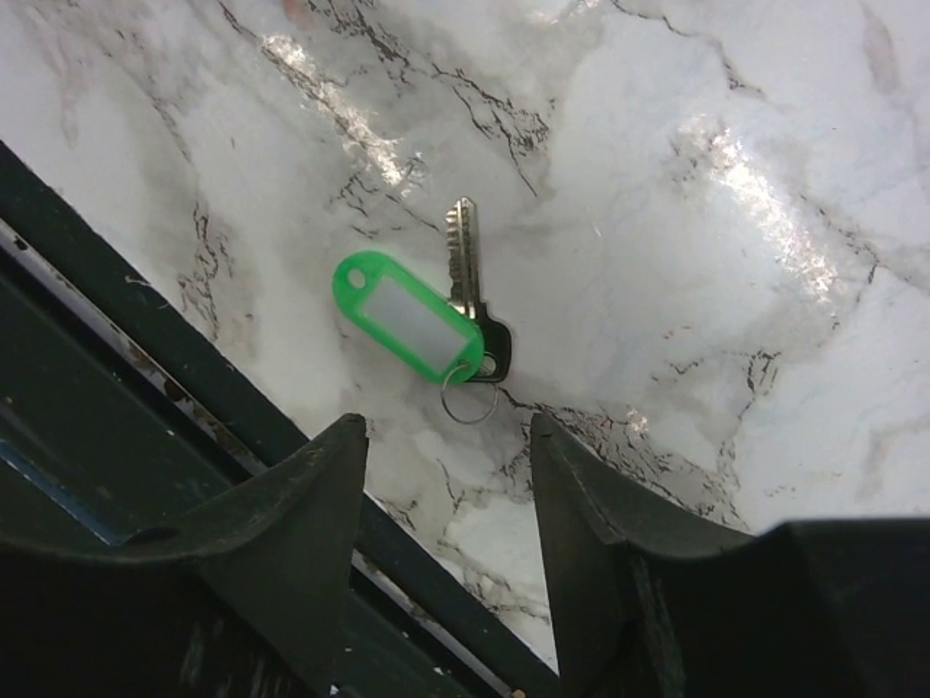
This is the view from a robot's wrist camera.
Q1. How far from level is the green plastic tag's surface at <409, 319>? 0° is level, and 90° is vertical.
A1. 1 degree.

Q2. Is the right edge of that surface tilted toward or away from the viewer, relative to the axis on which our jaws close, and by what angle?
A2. Toward the viewer by 9 degrees.

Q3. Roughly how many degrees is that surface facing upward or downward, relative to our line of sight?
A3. Downward by 20 degrees.

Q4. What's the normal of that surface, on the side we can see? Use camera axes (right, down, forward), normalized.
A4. x=-0.15, y=0.38, z=-0.91

